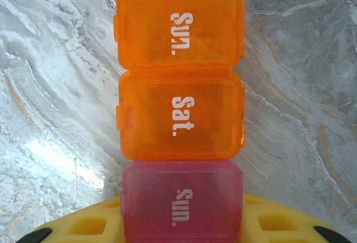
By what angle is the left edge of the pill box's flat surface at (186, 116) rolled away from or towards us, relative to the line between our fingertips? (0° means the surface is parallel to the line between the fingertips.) 2 deg away.
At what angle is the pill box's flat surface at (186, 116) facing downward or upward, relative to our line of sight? 3 deg down.
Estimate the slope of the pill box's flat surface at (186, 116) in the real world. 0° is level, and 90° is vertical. 3 deg.
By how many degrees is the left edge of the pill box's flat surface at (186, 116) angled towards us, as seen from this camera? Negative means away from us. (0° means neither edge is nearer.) 0
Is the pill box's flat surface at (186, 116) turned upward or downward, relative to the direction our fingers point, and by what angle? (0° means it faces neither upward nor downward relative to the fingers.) 21 deg up.
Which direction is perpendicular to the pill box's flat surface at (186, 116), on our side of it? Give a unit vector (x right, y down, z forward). x=-0.04, y=0.07, z=-1.00
